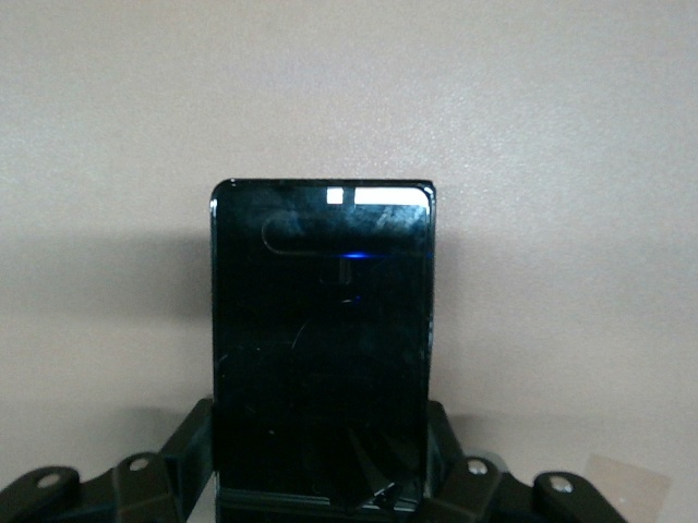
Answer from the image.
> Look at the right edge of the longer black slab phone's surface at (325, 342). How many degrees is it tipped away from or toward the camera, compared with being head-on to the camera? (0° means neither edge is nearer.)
7 degrees toward
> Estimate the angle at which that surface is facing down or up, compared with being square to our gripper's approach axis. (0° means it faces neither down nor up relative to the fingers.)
1 degree up
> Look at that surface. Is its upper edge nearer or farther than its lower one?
Nearer
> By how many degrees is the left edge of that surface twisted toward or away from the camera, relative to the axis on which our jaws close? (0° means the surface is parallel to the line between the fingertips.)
4 degrees away
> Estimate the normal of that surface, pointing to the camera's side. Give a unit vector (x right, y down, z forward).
[-0.07, 0.09, -0.99]
